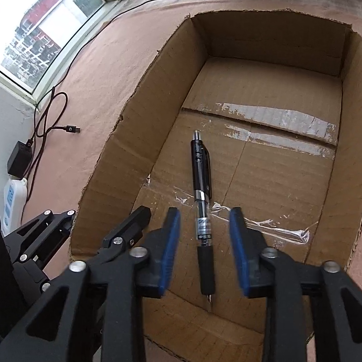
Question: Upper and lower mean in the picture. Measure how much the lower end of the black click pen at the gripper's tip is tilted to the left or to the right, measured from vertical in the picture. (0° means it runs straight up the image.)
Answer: To the right by 3 degrees.

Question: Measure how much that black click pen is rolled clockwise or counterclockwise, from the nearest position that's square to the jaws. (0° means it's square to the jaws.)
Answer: Counterclockwise by 4 degrees.

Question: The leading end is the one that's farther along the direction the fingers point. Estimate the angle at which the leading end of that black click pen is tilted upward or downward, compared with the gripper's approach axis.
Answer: Upward by 53 degrees.

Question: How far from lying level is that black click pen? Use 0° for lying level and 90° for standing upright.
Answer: 0 degrees.

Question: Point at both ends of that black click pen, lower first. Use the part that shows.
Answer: (x=208, y=303) and (x=199, y=130)

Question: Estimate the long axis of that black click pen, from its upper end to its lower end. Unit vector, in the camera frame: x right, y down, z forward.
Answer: [0.01, 0.96, -0.29]

